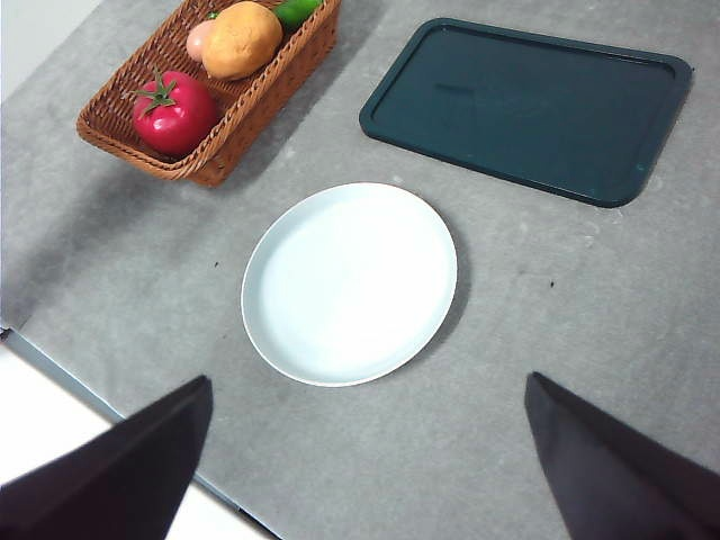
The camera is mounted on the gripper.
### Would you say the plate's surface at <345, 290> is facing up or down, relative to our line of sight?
up

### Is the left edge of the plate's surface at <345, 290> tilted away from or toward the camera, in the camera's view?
away

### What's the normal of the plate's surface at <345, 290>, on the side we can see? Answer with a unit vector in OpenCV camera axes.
[-0.28, -0.44, -0.85]

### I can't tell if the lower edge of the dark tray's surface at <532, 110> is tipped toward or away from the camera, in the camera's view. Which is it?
toward

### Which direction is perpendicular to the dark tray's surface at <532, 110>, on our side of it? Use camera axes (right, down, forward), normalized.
[-0.27, -0.45, -0.85]

